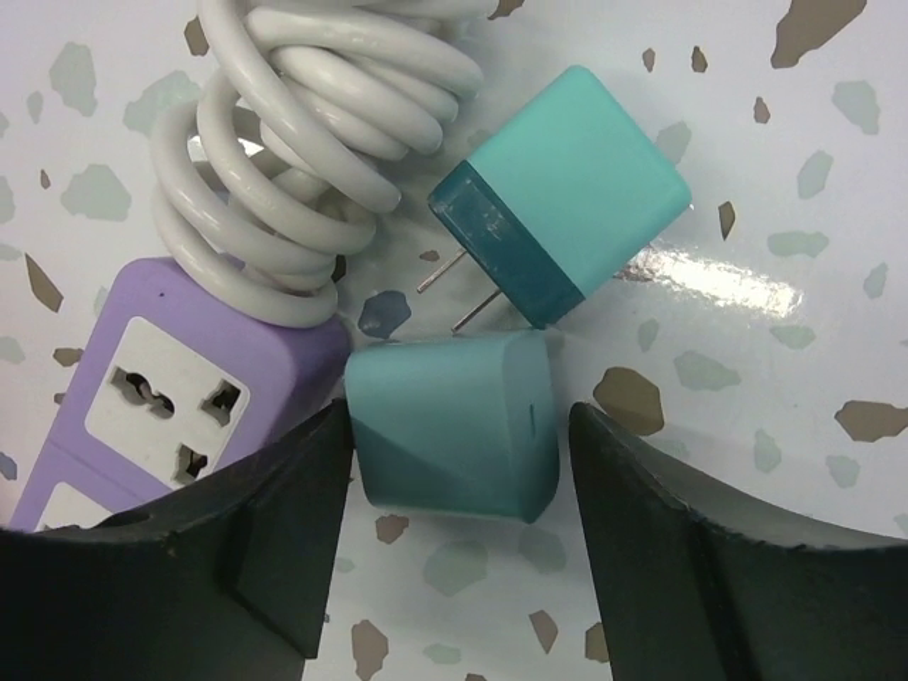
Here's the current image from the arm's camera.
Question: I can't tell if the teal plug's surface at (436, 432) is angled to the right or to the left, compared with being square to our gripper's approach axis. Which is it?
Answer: to the left

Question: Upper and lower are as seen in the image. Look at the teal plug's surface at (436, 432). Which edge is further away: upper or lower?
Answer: the lower edge

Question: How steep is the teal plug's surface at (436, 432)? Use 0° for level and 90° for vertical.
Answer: 9°

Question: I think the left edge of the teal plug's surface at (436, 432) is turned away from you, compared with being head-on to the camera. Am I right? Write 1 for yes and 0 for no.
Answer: 1

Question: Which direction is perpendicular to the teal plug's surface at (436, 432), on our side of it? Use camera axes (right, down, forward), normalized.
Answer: (-0.29, 0.17, -0.94)

